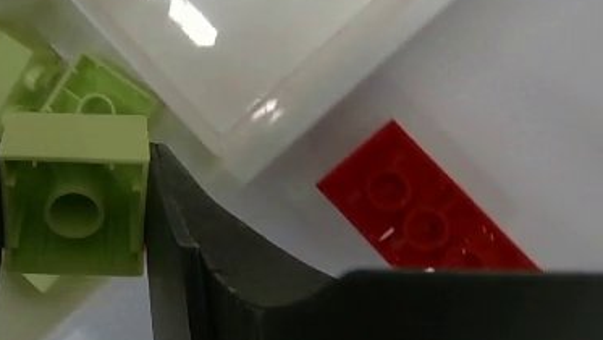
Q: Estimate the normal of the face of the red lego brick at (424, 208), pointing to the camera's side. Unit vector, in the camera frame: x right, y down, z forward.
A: x=0.10, y=0.16, z=-0.98
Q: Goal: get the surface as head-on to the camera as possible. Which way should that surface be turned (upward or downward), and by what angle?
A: turn it up by 12 degrees
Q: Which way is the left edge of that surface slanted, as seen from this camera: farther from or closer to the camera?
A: closer
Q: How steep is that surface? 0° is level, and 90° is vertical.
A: 2 degrees
